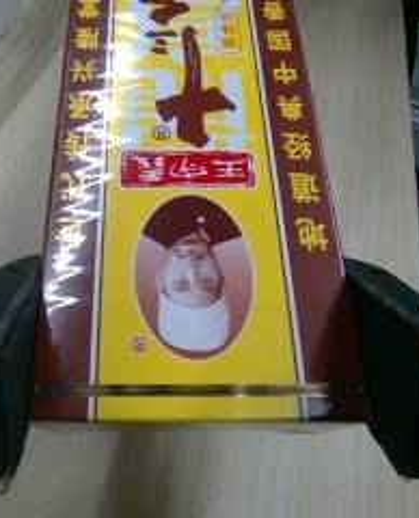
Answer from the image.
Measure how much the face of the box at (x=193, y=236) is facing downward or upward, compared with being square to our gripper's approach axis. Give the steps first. Normal (right, down, forward): (0.11, -0.39, -0.91)
Fingers: (-0.13, -0.30, 0.95)
Result: upward by 41°
